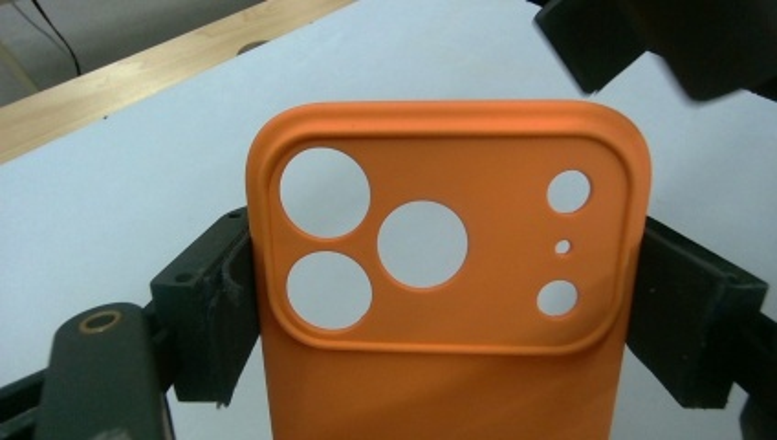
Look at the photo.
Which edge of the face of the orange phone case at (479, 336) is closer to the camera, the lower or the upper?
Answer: the upper edge
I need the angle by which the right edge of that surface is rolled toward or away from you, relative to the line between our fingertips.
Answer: 2 degrees toward me
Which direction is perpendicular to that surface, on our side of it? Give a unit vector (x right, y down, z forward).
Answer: x=-0.04, y=0.23, z=-0.97
